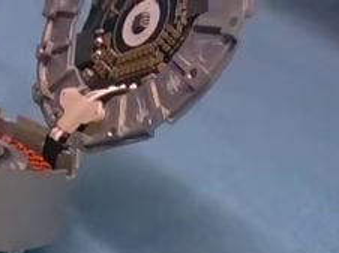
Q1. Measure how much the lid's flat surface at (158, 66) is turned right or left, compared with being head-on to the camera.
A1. Left by 29 deg

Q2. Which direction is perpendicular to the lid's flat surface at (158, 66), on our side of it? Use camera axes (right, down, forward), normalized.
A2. (-0.46, 0.01, -0.89)

